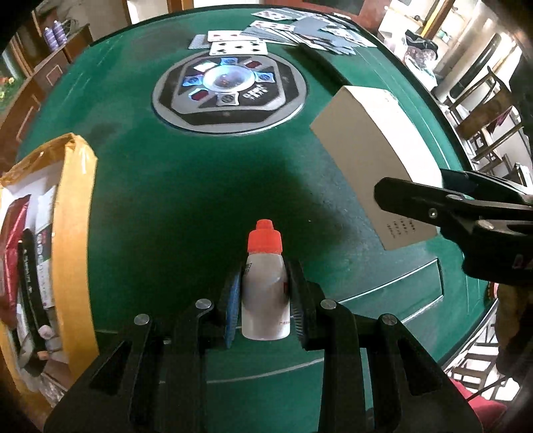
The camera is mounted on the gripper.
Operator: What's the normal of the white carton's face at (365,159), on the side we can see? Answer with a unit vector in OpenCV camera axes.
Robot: (-0.80, 0.42, -0.43)
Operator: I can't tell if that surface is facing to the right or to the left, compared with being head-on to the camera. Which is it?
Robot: Left
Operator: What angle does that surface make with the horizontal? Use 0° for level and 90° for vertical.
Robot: 79 degrees
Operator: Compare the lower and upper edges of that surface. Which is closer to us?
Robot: Upper
